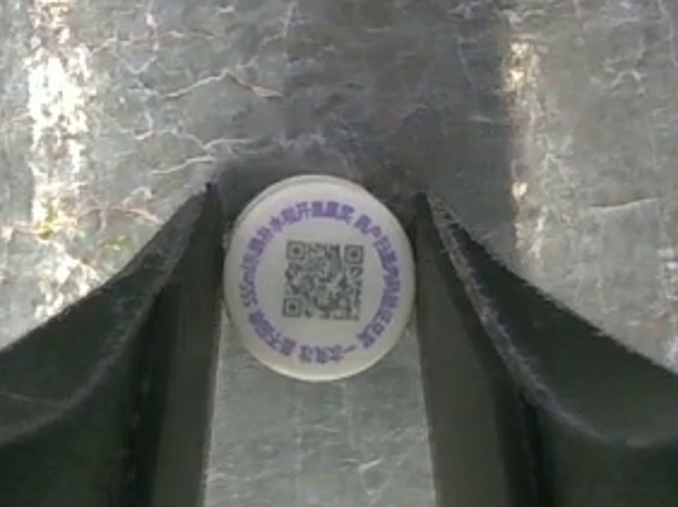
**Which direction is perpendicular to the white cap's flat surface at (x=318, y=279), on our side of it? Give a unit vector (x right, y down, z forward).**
(0.03, 0.19, -0.98)

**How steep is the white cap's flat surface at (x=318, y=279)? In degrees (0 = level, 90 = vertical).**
9°

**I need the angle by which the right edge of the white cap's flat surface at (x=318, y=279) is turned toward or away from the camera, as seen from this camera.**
0°

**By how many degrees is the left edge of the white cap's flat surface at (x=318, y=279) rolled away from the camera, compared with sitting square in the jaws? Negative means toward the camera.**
-1

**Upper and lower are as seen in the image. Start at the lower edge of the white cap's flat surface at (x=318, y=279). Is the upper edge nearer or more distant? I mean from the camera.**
Nearer

